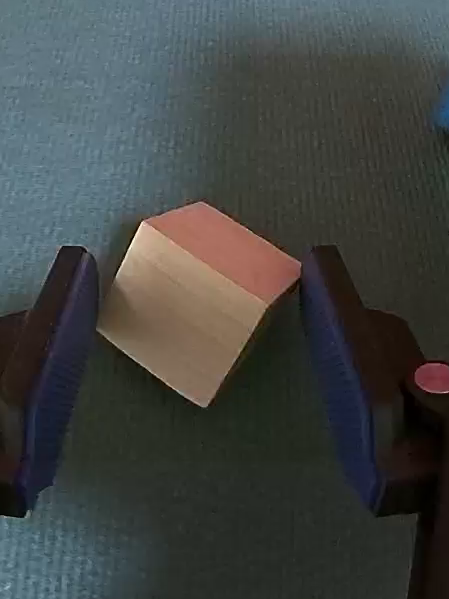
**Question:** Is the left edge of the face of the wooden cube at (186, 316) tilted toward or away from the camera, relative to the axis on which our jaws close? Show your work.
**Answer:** Normal (right, down, forward): x=-0.38, y=0.28, z=-0.88
Line between the fingertips: x=1.00, y=0.00, z=0.05
Result: Away from the camera.

